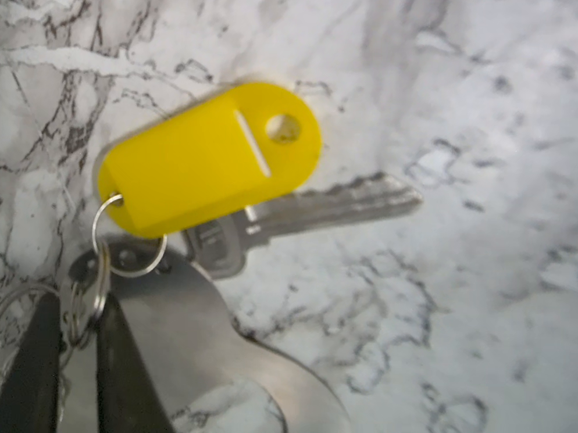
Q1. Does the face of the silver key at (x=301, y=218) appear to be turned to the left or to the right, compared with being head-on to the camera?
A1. right

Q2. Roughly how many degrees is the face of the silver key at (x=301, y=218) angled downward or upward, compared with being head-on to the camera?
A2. 30° down

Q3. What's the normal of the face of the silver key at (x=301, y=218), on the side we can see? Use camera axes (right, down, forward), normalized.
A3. (0.12, 0.50, -0.86)

